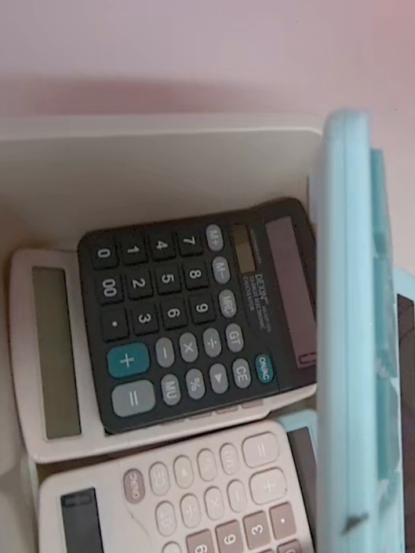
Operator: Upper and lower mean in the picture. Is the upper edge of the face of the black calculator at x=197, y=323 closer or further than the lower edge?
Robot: further
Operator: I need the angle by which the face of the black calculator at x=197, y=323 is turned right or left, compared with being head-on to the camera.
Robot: 0°
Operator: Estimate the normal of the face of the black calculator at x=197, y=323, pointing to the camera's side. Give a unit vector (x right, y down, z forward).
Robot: [0.03, -0.35, -0.94]
